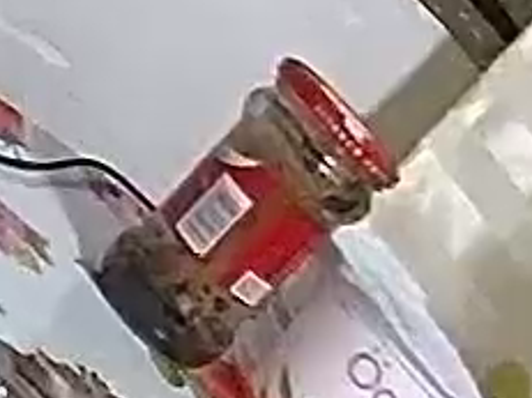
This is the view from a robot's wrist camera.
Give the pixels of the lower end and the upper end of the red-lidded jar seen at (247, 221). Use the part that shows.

(141, 337) and (350, 105)

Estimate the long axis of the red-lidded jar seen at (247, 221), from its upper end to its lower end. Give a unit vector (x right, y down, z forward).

[-0.68, 0.71, 0.17]

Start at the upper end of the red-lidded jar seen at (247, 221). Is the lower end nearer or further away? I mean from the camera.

further away

